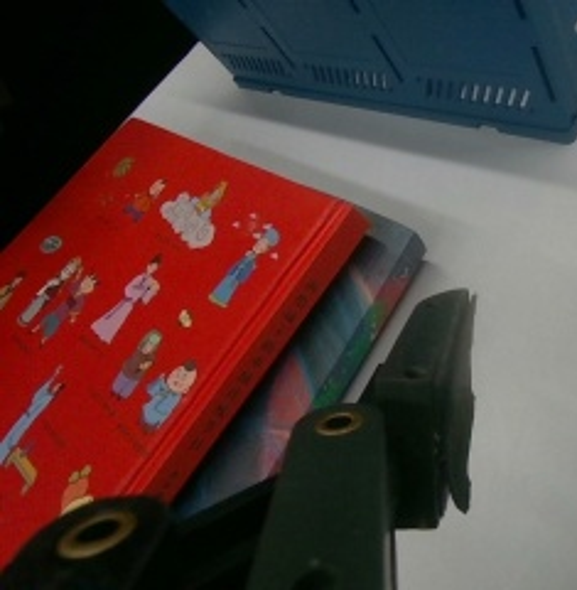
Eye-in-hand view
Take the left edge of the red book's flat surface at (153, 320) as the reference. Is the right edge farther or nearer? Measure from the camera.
nearer
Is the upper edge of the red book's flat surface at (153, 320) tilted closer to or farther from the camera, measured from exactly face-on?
farther
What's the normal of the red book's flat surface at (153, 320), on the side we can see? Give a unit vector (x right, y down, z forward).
[-0.62, -0.45, -0.64]
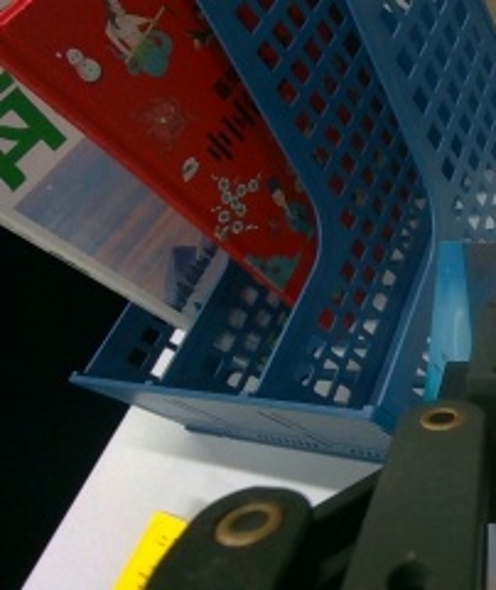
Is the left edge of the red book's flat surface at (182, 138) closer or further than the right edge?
closer
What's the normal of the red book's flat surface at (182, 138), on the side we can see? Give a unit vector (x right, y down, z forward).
[0.63, 0.15, -0.76]
